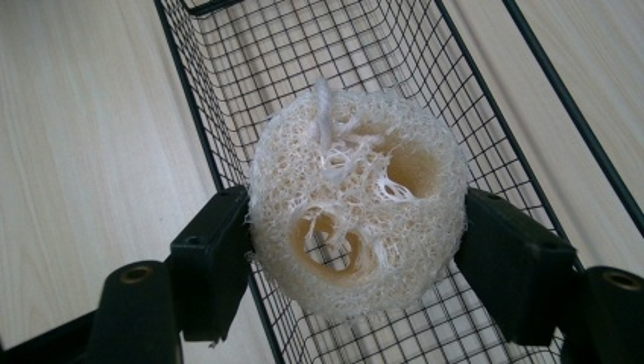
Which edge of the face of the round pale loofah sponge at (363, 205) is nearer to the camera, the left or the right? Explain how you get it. Normal (right, down, forward): (0.07, -0.05, -1.00)
Result: The left edge.
